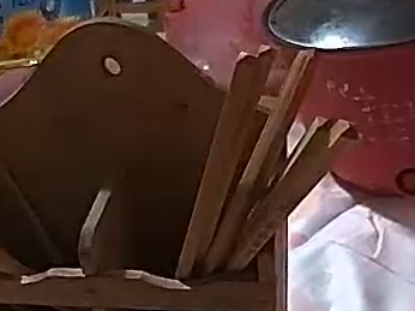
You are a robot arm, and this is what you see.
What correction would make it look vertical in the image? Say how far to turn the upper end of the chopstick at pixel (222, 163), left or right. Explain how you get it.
Ends: upper (260, 45); lower (185, 282)
Result: turn it left by 17 deg
